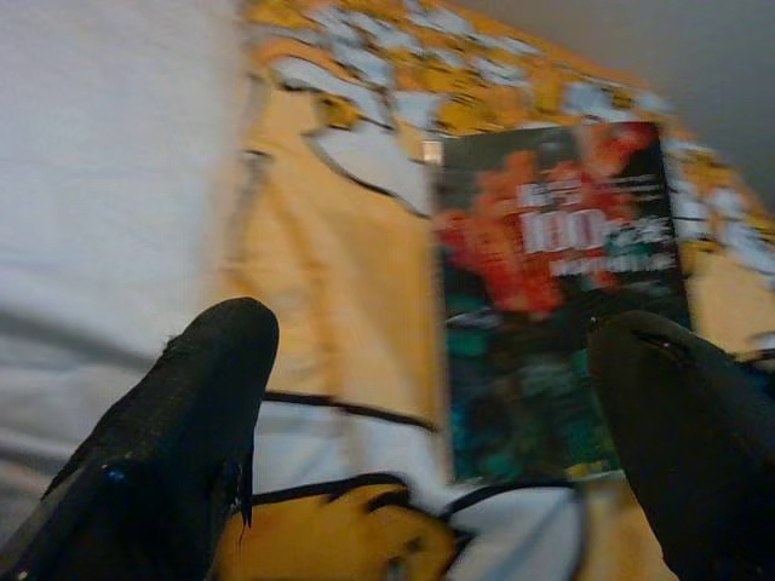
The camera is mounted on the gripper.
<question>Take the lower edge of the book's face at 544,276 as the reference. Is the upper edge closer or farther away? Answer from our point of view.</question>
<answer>farther away</answer>
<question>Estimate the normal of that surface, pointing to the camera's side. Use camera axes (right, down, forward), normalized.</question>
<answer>(-0.06, -0.19, -0.98)</answer>
